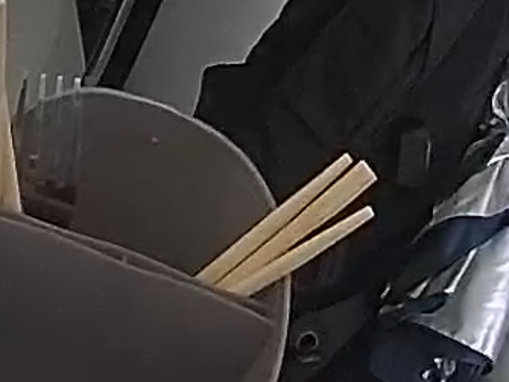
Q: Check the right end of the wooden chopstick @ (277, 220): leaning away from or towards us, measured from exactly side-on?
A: towards
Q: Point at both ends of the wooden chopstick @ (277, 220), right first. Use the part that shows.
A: (350, 155) and (202, 284)
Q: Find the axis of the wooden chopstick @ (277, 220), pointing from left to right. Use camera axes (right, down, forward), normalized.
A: (0.75, -0.63, -0.17)
